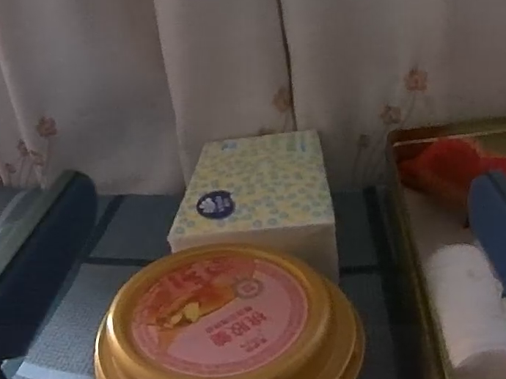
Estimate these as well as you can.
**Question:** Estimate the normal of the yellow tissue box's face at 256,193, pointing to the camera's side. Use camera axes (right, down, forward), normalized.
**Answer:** x=-0.13, y=-0.84, z=-0.53

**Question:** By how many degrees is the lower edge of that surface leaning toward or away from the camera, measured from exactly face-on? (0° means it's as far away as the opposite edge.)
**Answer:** 57° toward

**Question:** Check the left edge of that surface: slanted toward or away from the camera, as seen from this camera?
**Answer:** away

